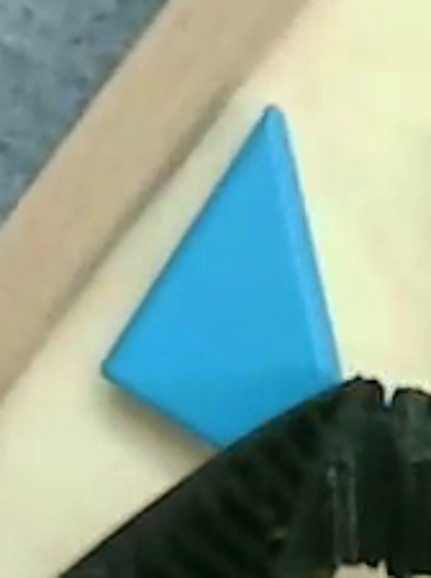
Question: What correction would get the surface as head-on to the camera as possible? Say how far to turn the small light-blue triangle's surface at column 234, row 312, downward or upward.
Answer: Turn it upward by 6 deg

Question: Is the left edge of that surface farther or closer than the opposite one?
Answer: Farther

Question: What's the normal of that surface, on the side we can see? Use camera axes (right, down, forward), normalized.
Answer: [-0.21, 0.08, -0.97]

